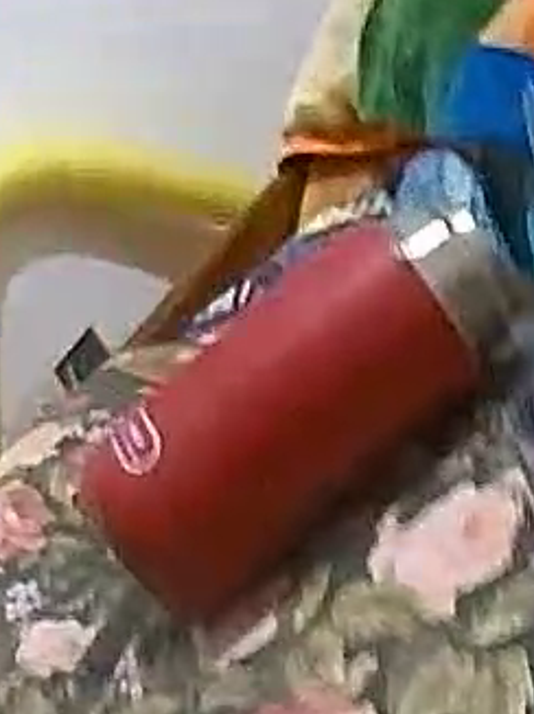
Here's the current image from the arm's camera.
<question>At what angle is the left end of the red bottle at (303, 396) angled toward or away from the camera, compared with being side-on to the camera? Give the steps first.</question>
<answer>Ends: left (125, 565); right (492, 241)
Axis, right to left (right, down, forward): [-0.77, 0.64, -0.01]
Result: 0°</answer>
